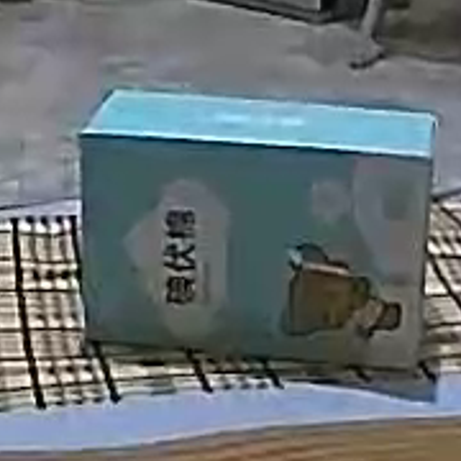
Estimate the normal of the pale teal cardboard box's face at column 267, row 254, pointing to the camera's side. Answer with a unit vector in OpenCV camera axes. x=-0.16, y=0.31, z=-0.94
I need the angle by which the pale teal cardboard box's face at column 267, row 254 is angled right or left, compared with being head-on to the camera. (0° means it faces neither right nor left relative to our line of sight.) 8° left.
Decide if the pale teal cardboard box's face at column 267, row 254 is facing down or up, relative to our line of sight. Down.
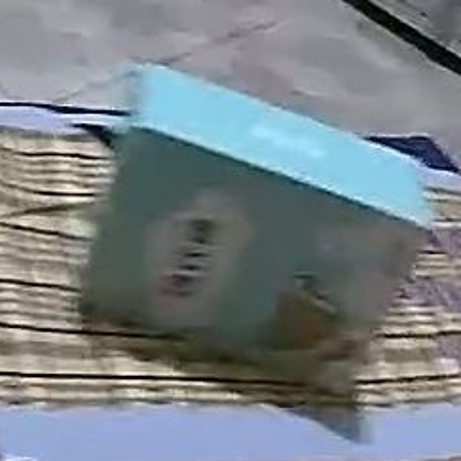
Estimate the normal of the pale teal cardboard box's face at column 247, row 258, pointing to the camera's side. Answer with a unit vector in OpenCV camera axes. x=0.02, y=0.48, z=-0.88
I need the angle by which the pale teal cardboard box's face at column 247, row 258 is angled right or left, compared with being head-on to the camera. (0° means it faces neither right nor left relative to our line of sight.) 2° right.
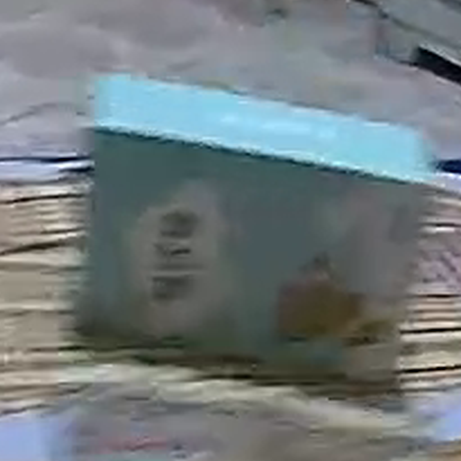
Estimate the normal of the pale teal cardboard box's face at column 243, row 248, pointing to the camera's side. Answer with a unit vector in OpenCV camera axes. x=-0.01, y=0.37, z=-0.93
